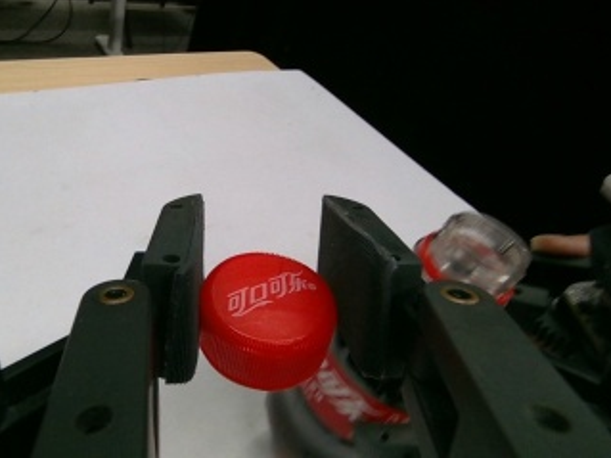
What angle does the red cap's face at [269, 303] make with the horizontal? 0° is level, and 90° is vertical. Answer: 12°
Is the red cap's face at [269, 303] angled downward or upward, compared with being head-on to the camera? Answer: upward
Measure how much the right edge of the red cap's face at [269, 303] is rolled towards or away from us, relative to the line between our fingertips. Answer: 4° away from us
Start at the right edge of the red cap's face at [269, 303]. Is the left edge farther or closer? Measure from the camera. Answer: closer
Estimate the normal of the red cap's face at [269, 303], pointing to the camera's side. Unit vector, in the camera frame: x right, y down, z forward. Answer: [0.20, -0.70, -0.68]
